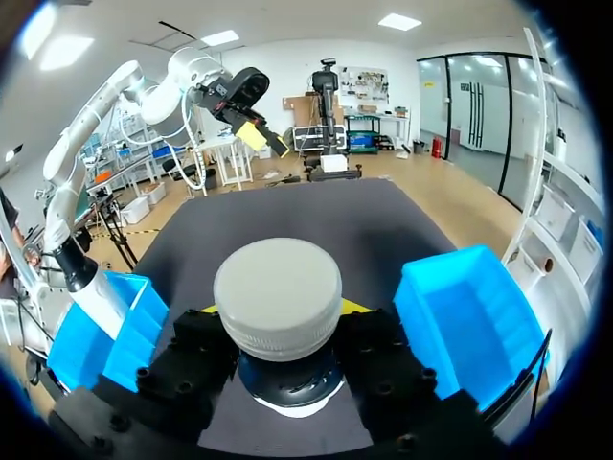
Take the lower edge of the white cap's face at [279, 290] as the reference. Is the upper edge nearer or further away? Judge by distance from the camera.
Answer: further away
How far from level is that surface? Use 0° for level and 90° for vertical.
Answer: 9°
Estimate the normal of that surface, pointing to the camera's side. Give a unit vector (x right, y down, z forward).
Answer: (0.01, -0.72, -0.69)
